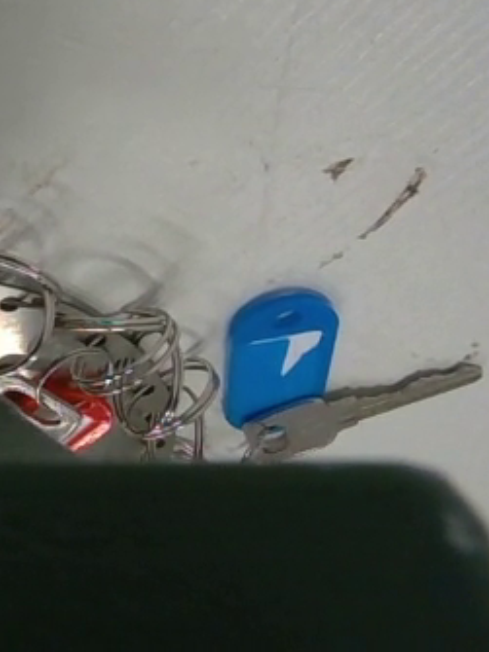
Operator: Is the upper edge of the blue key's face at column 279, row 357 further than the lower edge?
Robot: No
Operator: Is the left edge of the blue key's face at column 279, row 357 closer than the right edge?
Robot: Yes
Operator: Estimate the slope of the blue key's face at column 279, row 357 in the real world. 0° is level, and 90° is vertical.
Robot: 4 degrees
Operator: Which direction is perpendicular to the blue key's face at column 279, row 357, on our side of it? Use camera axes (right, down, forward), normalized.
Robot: x=0.35, y=0.71, z=-0.61
